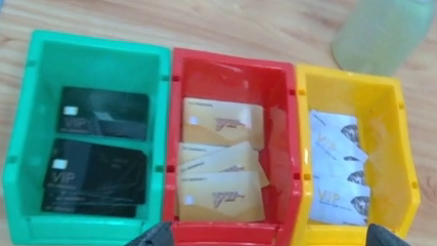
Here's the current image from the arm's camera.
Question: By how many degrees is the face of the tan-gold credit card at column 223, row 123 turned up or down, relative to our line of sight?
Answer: 27 degrees up

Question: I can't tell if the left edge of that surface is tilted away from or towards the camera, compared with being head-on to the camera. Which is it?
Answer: towards

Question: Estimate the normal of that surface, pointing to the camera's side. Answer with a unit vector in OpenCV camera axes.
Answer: x=0.17, y=-0.45, z=-0.88

